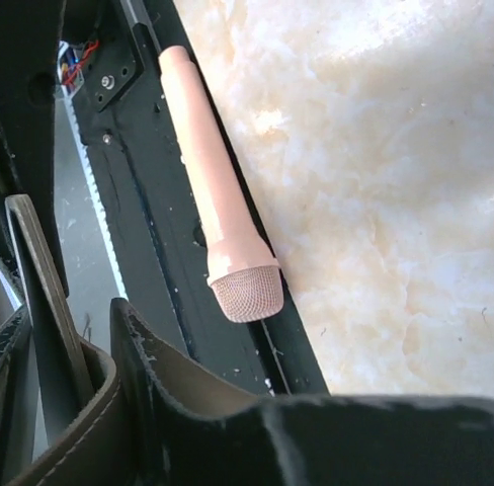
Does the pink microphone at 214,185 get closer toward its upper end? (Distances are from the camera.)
no
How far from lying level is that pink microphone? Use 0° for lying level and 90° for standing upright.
7 degrees
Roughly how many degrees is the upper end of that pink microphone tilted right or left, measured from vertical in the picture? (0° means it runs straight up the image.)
19 degrees left
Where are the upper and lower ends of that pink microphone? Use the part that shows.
167,48 and 260,319
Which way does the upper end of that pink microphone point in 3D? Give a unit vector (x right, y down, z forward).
(-0.30, -0.90, 0.31)
